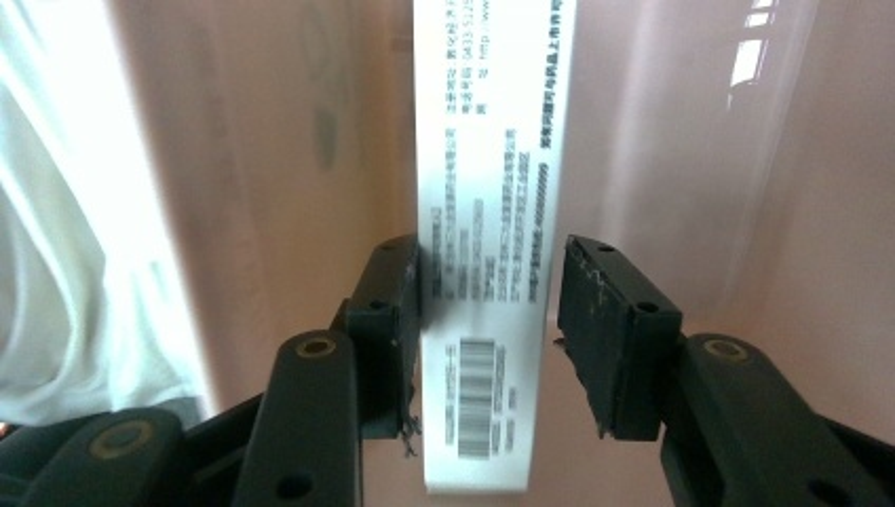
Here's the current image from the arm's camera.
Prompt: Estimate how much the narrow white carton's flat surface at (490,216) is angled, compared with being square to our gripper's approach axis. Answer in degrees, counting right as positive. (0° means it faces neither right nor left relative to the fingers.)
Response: -4

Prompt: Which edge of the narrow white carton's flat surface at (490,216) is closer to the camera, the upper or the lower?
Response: the upper edge

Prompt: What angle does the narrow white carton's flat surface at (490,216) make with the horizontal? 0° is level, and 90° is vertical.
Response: 11°

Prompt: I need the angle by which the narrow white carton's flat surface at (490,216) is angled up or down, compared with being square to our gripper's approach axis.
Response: 0°

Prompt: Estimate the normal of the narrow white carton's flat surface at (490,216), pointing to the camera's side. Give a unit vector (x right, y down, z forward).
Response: [-0.06, 0.31, -0.95]

